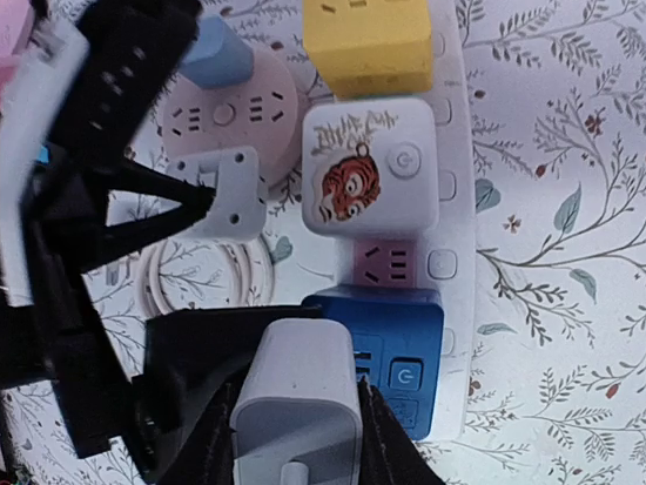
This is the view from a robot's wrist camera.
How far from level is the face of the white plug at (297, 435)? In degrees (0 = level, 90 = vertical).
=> 19°
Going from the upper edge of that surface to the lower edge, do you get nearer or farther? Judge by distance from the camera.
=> farther
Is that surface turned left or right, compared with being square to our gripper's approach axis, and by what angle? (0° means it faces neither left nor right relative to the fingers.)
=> left by 3°
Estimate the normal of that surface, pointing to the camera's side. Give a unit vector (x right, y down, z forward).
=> (0.02, 0.18, -0.98)
